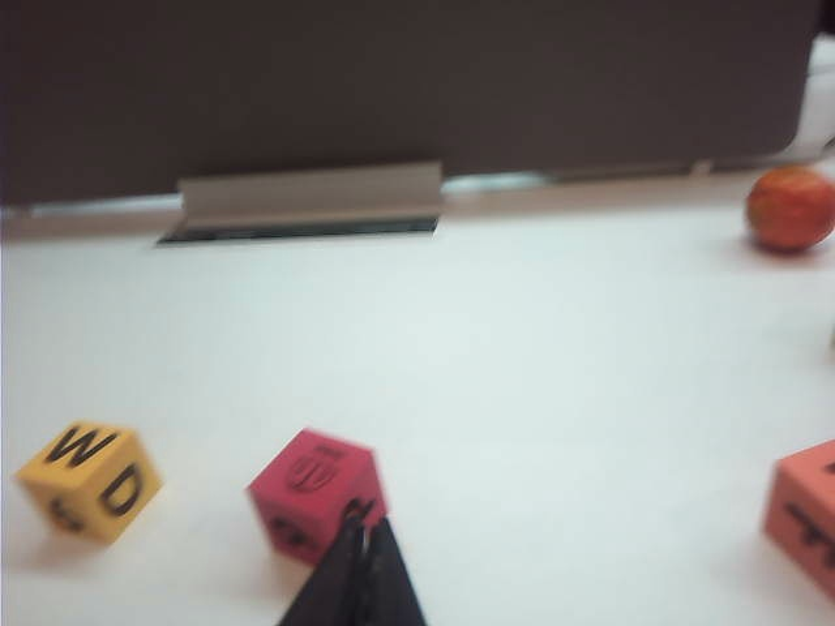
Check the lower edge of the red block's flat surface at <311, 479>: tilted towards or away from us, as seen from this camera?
Towards us.

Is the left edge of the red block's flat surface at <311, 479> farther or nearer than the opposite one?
Farther.

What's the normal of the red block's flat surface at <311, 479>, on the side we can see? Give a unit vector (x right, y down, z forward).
x=-0.12, y=-0.84, z=-0.53

